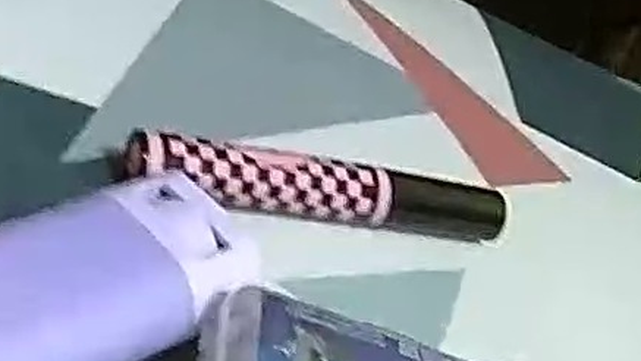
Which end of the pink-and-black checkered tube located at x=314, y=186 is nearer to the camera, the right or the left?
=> left
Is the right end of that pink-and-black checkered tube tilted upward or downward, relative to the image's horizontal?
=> down
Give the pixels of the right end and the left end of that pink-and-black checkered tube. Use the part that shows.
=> x=505, y=223 and x=121, y=153
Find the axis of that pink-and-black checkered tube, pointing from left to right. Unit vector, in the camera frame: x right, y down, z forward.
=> (0.85, 0.14, 0.51)
